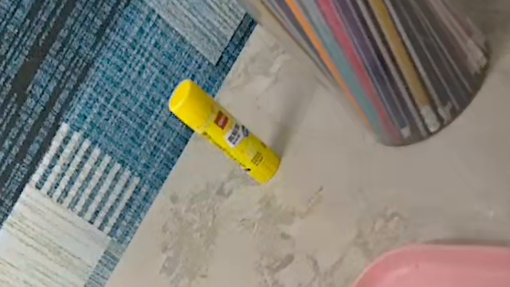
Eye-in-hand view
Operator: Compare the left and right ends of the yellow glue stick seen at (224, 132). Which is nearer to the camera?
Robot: The left end.
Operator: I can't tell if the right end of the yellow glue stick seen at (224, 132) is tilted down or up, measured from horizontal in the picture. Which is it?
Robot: Down.
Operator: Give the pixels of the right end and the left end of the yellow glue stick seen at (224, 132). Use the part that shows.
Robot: (274, 172) and (174, 91)
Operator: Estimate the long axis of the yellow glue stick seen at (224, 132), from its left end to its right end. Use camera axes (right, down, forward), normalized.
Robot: x=0.70, y=0.53, z=0.49
